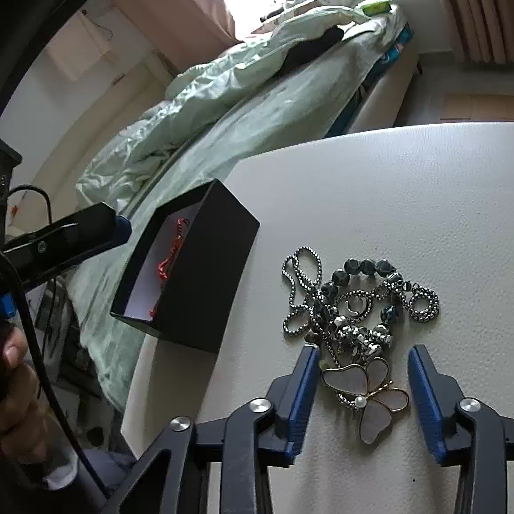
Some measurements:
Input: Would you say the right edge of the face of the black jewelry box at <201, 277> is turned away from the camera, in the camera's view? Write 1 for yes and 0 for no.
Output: 1
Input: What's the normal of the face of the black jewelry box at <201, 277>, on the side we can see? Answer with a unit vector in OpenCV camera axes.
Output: (0.73, -0.08, -0.68)
